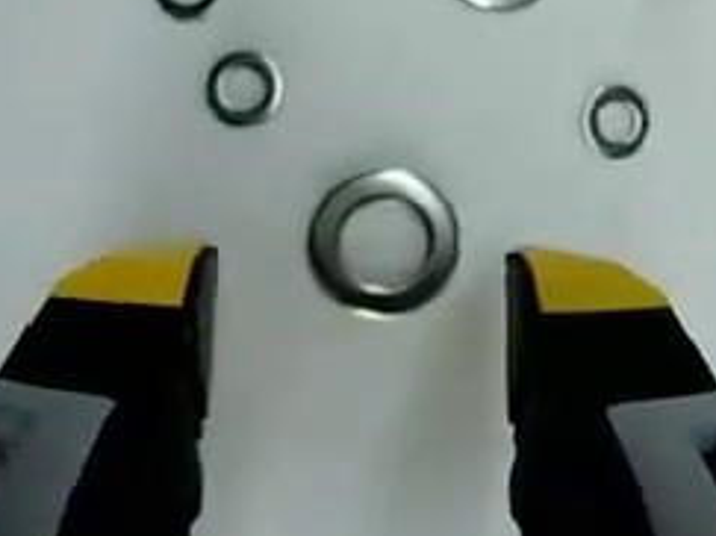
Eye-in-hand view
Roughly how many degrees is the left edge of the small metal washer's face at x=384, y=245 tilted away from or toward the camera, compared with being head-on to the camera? Toward by 3 degrees.
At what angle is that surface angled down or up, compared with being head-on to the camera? Down by 5 degrees.
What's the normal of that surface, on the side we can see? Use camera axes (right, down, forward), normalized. [0.01, 0.11, -0.99]
